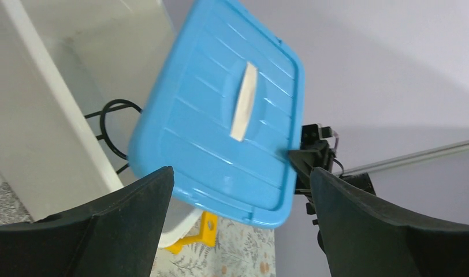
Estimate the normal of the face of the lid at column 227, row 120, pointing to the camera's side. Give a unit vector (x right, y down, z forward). (0.61, -0.25, -0.75)
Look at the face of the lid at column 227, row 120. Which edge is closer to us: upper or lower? Lower.
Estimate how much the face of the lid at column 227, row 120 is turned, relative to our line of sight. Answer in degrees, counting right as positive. 38
